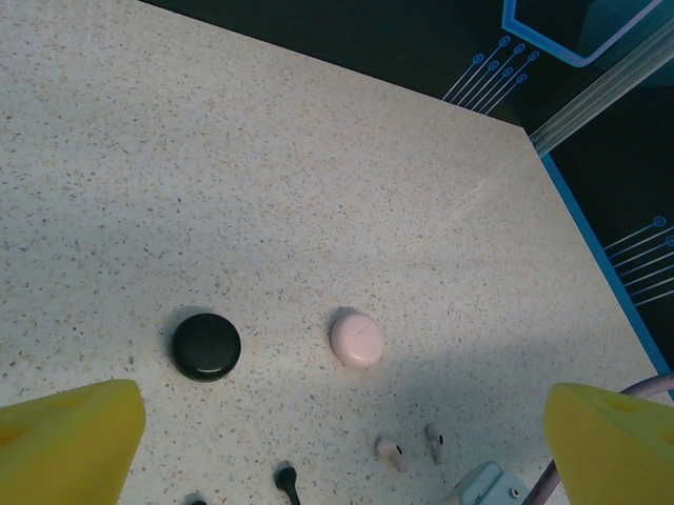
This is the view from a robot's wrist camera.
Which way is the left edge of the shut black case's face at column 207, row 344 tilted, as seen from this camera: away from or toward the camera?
toward the camera
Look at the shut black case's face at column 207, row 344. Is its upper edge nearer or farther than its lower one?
farther
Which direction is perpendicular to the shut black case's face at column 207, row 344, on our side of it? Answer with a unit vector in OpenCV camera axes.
[0.49, -0.47, -0.73]
